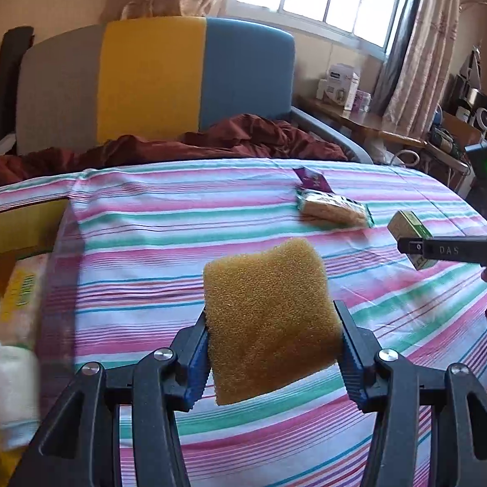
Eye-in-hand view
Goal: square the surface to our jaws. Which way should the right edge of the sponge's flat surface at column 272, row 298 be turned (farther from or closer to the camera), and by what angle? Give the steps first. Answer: Normal (right, down, forward): (-0.09, -0.61, -0.79)
Line between the fingertips: (0.99, 0.01, -0.11)
Result: Turn it 1 degree farther from the camera.
